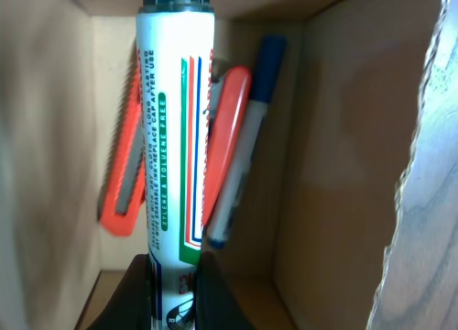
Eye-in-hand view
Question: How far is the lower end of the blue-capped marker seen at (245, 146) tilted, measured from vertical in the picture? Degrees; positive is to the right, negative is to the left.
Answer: -17

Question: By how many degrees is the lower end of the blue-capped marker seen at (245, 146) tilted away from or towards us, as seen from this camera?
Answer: 6 degrees away

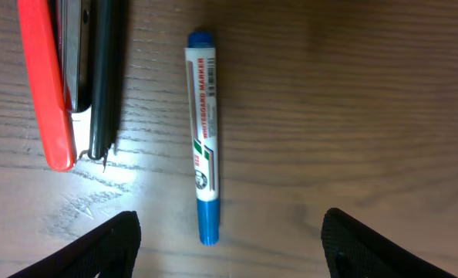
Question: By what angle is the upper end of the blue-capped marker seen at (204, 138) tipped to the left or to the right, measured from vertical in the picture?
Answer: 3 degrees left

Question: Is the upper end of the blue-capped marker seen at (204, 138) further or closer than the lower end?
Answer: closer

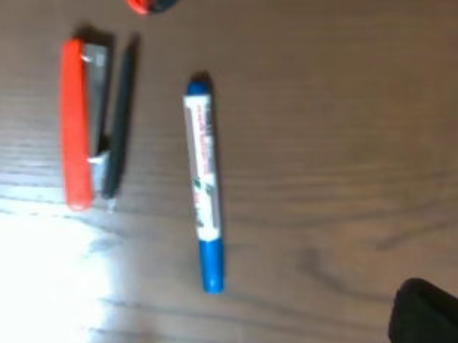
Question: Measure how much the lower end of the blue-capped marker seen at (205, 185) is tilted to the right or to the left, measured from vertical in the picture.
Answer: 5 degrees right

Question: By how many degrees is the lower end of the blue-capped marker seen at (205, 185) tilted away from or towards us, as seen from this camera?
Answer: 18 degrees away

